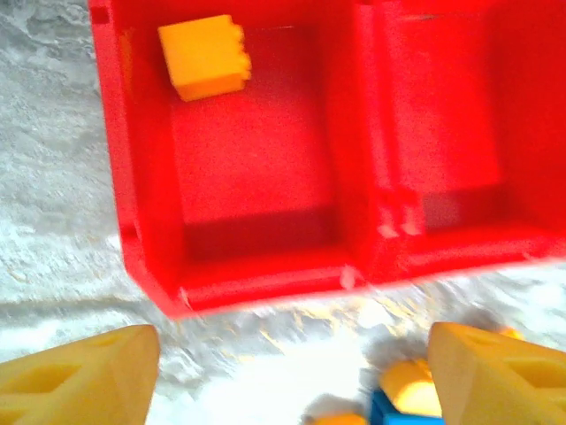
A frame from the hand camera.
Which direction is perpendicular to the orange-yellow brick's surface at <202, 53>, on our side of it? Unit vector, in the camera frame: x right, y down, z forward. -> x=0.13, y=0.08, z=-0.99
